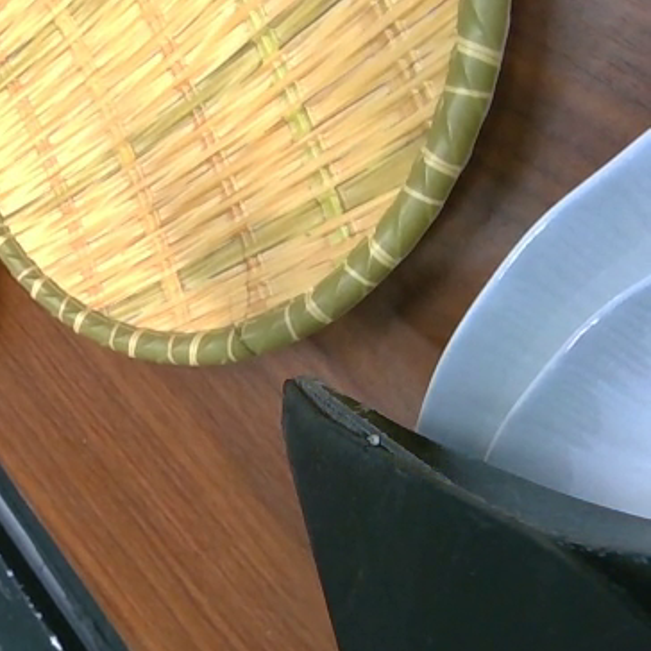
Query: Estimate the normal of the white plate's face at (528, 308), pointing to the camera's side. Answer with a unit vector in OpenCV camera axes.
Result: [-0.47, 0.20, -0.86]
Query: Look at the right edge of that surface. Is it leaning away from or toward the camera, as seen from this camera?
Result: toward the camera
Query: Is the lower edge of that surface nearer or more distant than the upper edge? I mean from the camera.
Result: more distant
